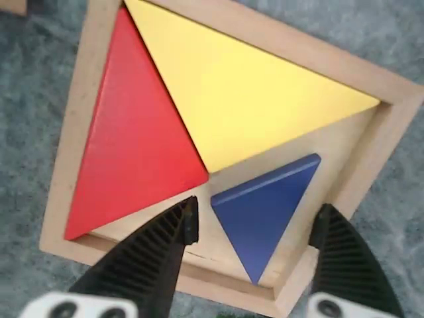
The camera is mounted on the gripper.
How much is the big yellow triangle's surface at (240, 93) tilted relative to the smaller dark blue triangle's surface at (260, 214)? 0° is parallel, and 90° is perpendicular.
4 degrees
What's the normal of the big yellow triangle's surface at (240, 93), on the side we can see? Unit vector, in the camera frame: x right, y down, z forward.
x=0.00, y=0.34, z=-0.94
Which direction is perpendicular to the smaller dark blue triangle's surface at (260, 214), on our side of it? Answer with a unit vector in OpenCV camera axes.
x=0.03, y=0.40, z=-0.92
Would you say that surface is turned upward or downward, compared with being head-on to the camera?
down
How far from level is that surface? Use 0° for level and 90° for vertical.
4 degrees
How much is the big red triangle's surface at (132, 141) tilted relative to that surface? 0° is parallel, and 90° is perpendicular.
4 degrees
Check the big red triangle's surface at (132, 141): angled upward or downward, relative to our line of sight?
down
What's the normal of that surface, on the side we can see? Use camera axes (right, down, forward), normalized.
x=0.01, y=0.33, z=-0.94
